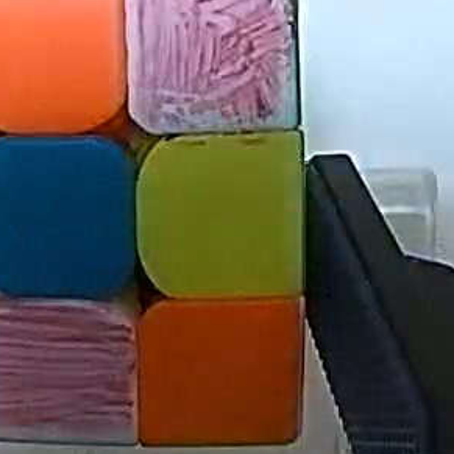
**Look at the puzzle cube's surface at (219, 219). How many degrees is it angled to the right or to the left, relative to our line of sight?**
Left by 1°.

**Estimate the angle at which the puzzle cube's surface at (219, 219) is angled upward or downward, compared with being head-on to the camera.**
Down by 11°.

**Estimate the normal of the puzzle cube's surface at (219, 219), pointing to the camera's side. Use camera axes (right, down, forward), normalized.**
(-0.01, 0.19, -0.98)

